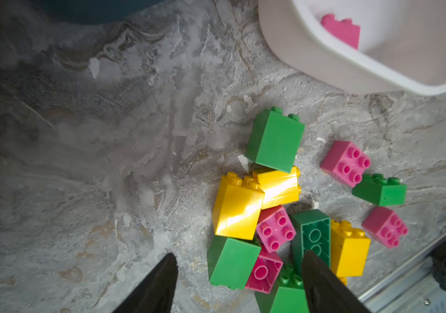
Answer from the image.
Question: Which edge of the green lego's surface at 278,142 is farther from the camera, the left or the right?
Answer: right

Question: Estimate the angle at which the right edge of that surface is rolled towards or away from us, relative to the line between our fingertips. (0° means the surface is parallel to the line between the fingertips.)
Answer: away by 11 degrees

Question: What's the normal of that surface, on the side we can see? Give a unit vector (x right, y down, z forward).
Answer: x=0.12, y=0.16, z=-0.98

